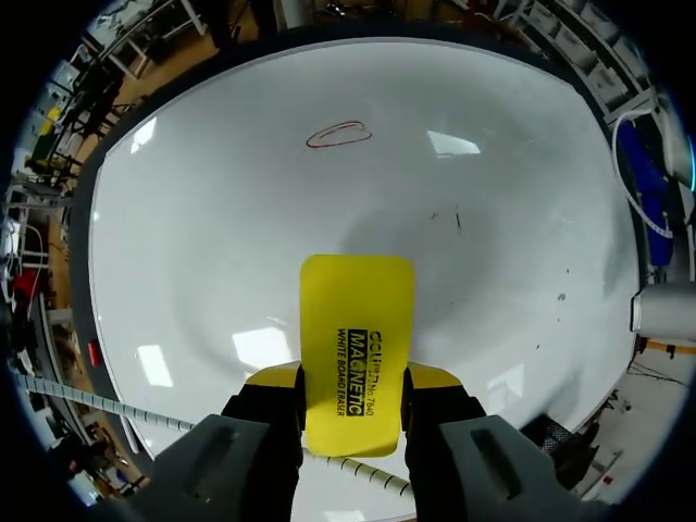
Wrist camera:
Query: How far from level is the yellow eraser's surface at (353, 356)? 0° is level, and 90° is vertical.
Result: 4 degrees.
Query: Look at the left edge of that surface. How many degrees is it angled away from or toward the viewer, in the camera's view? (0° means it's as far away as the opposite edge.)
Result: 2 degrees toward.
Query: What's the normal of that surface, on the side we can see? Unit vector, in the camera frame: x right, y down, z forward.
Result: [0.00, -0.13, -0.99]
